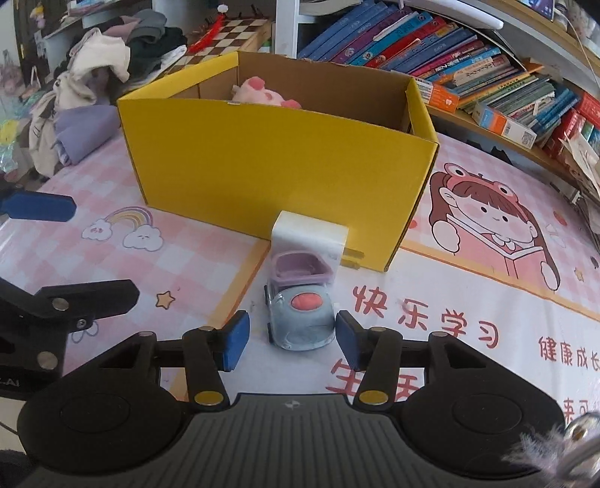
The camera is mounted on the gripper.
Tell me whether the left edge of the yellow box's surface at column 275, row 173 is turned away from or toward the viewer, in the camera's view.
away
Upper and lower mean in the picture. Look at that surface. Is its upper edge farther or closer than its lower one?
closer
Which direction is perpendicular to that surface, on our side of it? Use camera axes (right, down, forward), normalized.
[-0.29, 0.70, -0.65]
